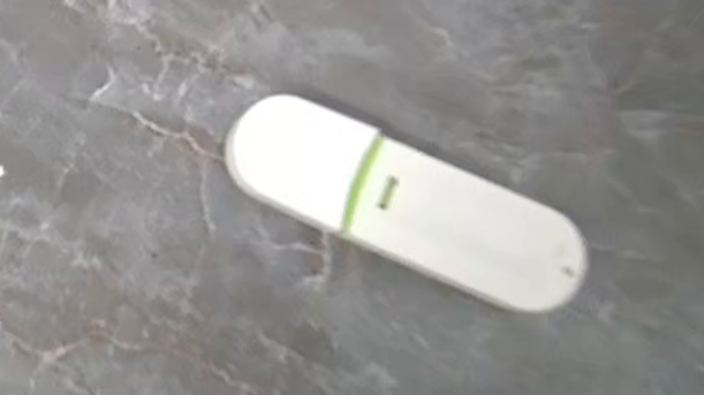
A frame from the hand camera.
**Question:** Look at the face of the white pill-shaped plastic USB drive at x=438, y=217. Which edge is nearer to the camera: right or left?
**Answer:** Left

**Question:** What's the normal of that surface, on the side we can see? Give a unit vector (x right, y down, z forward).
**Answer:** [0.38, -0.04, -0.92]

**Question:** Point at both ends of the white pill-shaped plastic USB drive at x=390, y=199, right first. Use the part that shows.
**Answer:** x=579, y=285 and x=232, y=127

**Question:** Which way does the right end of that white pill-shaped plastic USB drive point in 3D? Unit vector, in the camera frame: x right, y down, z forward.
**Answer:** [0.85, 0.41, 0.33]

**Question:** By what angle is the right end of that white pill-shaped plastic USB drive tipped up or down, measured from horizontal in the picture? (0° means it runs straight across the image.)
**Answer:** 24° down

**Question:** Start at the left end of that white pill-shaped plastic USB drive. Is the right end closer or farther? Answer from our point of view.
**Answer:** Farther

